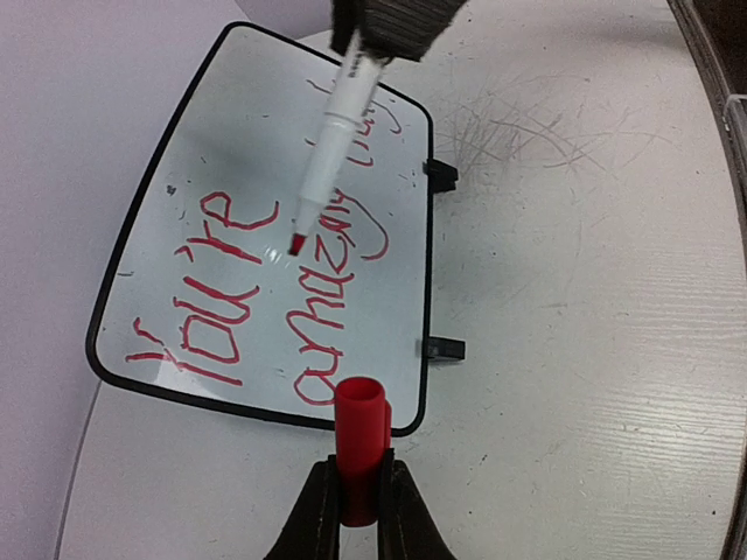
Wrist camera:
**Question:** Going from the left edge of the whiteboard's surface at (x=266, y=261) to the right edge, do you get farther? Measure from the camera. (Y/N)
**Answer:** Y

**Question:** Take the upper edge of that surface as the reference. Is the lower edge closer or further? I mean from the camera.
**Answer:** closer

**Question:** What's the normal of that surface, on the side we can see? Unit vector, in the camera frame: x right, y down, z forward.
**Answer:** (0.52, -0.29, -0.80)

